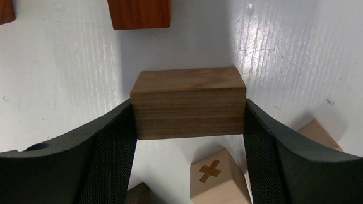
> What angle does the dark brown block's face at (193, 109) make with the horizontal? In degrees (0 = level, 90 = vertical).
1°.
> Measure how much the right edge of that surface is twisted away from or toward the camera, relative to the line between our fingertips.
Away by 3°.
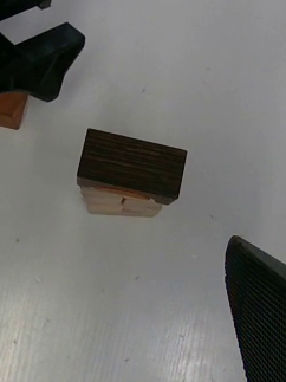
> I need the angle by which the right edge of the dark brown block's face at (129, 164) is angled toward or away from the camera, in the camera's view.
Away by 7°.
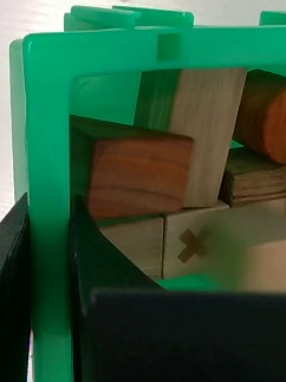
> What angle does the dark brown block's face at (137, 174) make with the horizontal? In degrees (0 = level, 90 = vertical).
22°.
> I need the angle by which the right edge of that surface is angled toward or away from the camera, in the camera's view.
Away by 21°.
